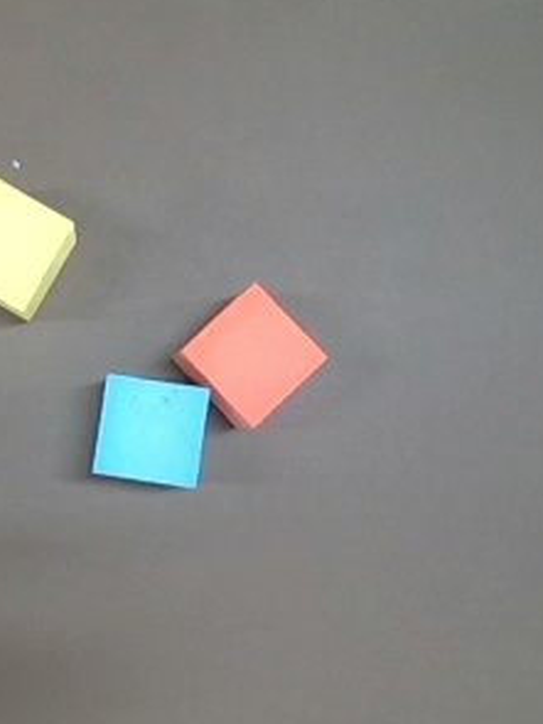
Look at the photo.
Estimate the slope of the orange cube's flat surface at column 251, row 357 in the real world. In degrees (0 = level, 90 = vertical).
1 degree

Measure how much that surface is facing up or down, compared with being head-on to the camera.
4 degrees up

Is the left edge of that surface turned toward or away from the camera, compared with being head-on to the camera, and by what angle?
8 degrees toward the camera

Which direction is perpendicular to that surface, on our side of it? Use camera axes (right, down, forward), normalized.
x=0.16, y=-0.07, z=-0.99

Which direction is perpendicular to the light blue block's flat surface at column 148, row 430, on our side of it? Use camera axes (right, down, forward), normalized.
x=0.14, y=-0.06, z=-0.99

